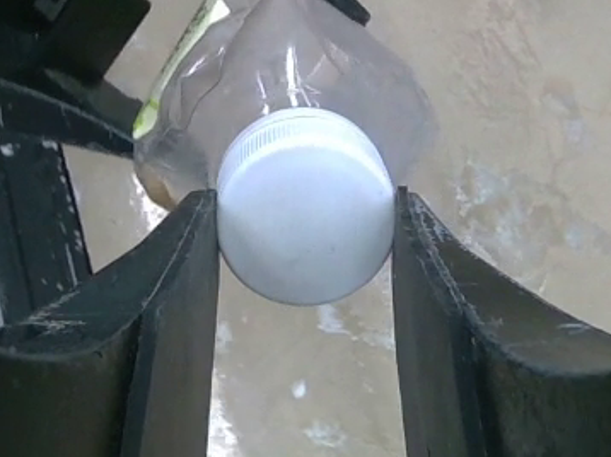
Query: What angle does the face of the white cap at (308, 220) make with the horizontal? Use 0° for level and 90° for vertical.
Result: 30°
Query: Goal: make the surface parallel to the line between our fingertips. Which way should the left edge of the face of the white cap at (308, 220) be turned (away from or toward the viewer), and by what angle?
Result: turn it away from the viewer by 3°
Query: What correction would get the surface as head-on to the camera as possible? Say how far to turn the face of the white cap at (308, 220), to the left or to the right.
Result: turn it left by 3°
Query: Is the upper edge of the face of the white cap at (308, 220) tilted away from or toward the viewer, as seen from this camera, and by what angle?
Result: toward by 19°
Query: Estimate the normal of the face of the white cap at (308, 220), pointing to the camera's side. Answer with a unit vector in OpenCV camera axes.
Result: x=0.04, y=0.34, z=-0.94
